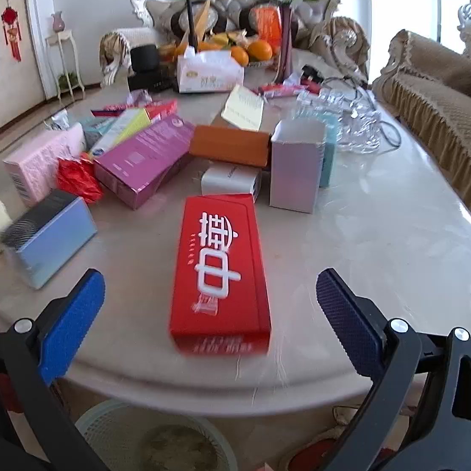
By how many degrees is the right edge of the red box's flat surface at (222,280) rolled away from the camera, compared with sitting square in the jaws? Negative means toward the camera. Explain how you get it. Normal (right, down, forward): x=-0.01, y=-0.69, z=-0.73
Line between the fingertips: x=1.00, y=0.00, z=0.09
Result: -4
